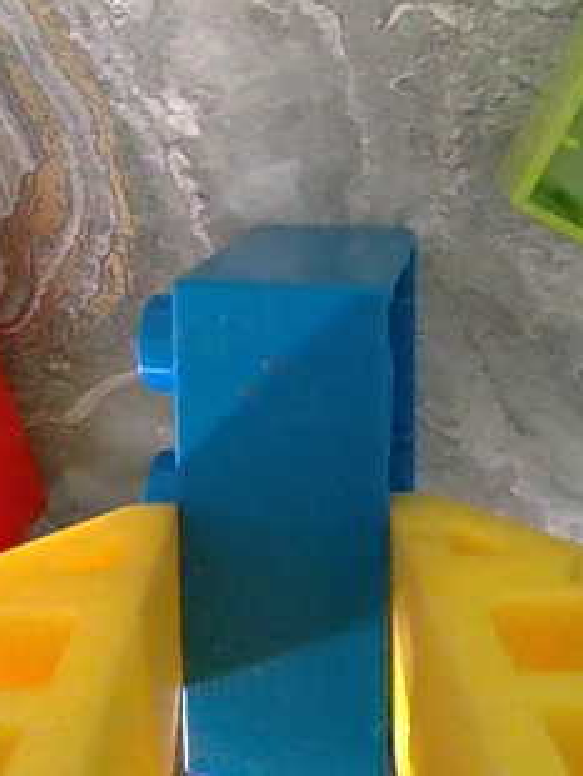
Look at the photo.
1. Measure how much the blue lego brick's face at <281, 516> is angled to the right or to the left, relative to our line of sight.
left by 9 deg
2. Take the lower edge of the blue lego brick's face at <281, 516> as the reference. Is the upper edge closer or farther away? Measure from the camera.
closer
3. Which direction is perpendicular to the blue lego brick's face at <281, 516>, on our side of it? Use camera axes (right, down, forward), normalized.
x=-0.13, y=0.32, z=-0.94
